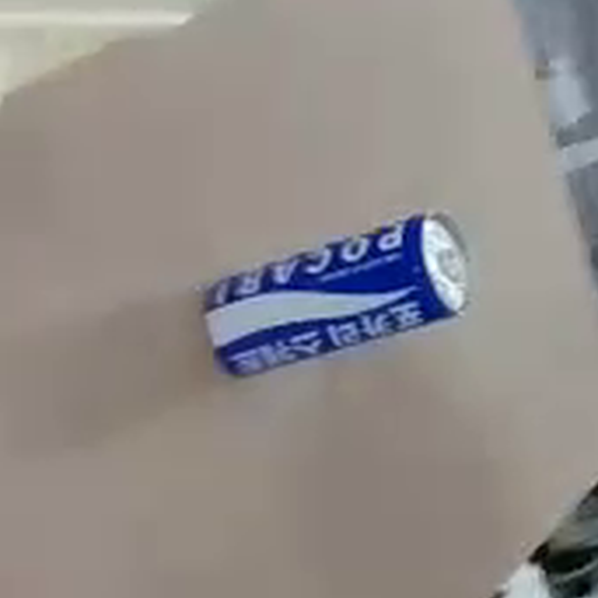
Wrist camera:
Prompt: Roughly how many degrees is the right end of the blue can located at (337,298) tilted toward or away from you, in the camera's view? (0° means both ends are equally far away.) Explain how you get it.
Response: Ends: right (466,260); left (209,336)
Axis, left to right (right, down, forward): [0.81, -0.24, -0.53]
Result: toward me by 30°

